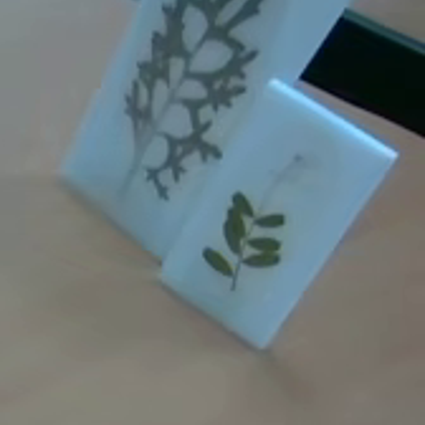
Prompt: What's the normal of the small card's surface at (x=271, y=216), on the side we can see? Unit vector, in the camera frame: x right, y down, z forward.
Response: [-0.45, 0.15, -0.88]

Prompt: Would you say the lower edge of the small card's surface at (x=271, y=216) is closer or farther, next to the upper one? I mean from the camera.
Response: Farther.

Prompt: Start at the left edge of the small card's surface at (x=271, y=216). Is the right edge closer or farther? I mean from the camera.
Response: Closer.

